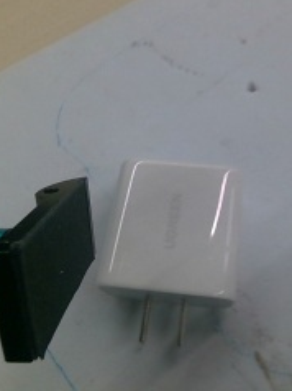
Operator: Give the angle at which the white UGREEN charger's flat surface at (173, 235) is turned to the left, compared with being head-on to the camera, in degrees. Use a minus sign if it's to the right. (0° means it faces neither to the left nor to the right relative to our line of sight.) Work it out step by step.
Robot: Normal (right, down, forward): x=-0.11, y=-0.43, z=-0.90
Result: 3
